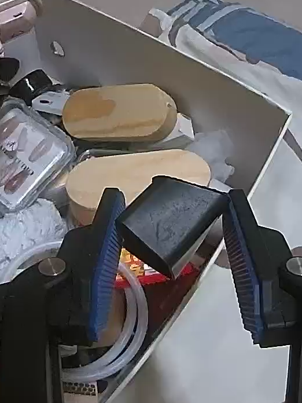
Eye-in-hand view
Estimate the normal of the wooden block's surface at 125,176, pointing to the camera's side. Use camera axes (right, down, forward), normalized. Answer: x=-0.02, y=-0.55, z=-0.83
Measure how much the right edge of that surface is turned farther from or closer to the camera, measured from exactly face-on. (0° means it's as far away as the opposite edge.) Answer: Closer by 5 degrees.
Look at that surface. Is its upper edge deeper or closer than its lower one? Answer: Deeper.
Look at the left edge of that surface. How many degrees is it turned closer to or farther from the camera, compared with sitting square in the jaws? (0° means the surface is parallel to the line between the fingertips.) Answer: Closer by 2 degrees.
